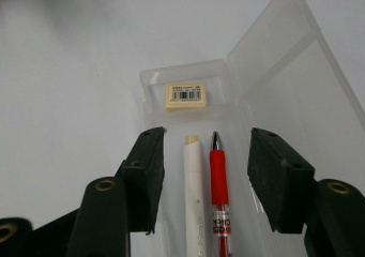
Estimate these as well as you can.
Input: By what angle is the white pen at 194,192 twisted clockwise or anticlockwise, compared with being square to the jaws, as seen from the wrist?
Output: Anticlockwise by 2°
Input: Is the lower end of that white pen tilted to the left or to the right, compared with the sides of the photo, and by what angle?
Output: To the right by 3°
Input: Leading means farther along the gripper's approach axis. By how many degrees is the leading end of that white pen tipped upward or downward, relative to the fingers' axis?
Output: Upward by 53°
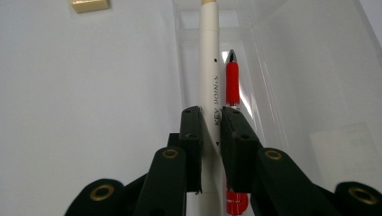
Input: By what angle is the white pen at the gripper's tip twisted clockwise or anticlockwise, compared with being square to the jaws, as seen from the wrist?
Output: 0°
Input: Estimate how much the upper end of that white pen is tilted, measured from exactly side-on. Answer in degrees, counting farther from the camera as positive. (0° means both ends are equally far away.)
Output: 16
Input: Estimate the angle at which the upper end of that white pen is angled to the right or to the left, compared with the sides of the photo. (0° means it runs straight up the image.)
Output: To the left by 1°
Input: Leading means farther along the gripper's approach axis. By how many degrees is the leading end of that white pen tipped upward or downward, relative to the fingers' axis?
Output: Upward by 61°
